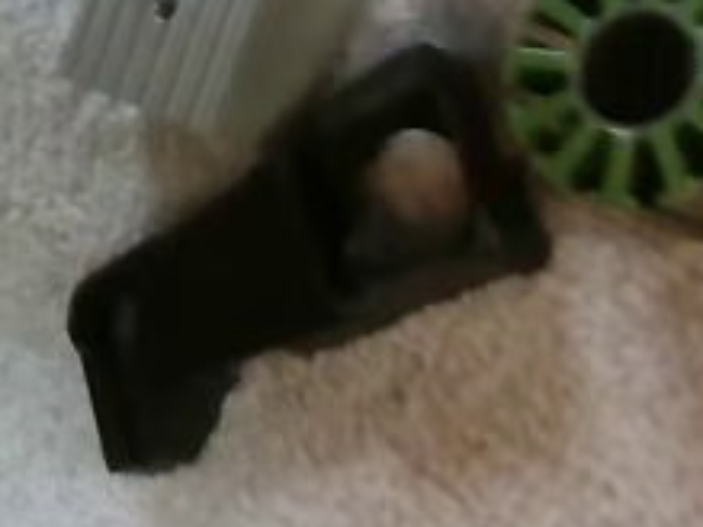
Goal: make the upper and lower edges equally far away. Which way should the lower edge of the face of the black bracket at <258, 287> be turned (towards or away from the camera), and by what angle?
0°
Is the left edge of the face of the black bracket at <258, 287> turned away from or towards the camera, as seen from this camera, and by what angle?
30° away
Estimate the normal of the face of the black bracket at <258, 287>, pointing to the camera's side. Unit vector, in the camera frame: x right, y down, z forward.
[-0.47, 0.00, -0.88]
